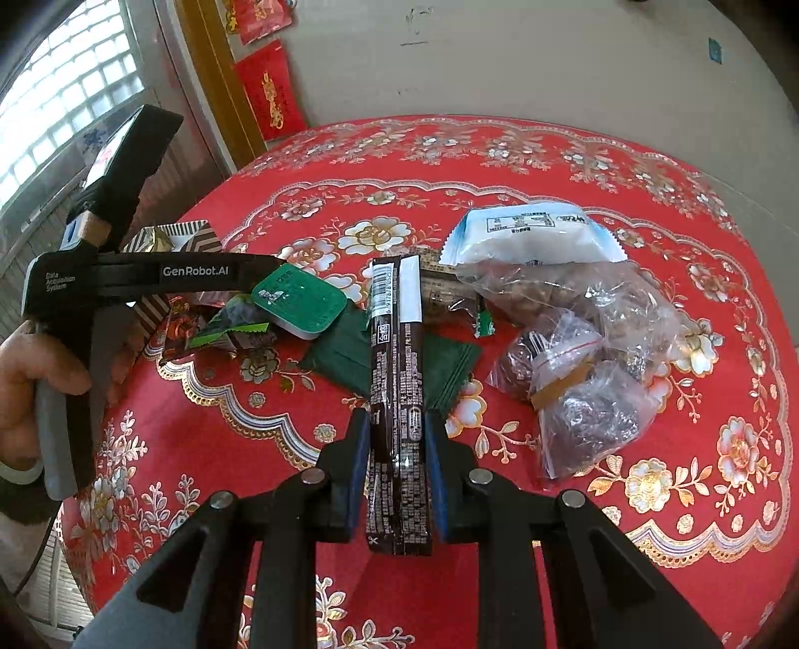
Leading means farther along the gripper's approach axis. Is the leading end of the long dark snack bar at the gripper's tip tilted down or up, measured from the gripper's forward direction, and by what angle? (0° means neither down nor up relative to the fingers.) up by 45 degrees
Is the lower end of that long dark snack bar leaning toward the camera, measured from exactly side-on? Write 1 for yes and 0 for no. 1
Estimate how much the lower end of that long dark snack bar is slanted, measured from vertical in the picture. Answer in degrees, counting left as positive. -1
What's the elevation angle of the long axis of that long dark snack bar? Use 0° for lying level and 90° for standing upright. 6 degrees
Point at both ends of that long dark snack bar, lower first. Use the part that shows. (398, 555) and (396, 255)
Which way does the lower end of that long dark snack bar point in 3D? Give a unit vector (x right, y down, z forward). (0.01, 0.84, -0.54)
